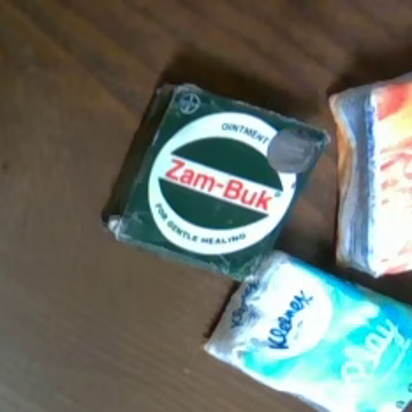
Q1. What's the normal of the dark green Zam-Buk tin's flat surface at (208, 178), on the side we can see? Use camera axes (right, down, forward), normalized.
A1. (0.37, 0.05, -0.93)

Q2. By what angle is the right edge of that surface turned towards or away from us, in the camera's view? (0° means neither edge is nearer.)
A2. Away from us by 22°

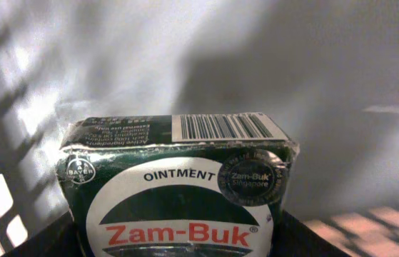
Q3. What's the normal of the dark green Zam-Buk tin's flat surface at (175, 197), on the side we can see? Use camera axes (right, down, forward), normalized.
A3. (0.09, 0.33, -0.94)

